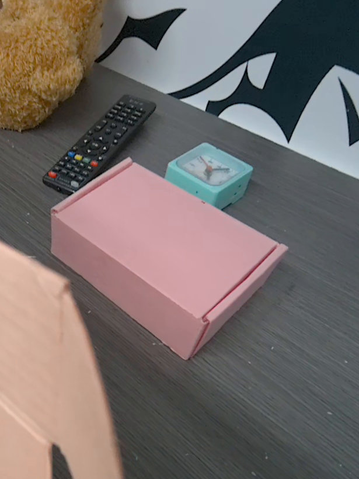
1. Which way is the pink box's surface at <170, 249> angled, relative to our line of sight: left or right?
right
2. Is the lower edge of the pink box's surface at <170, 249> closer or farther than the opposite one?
closer
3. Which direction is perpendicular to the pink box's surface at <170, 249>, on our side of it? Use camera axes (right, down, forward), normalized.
x=0.20, y=-0.75, z=-0.64
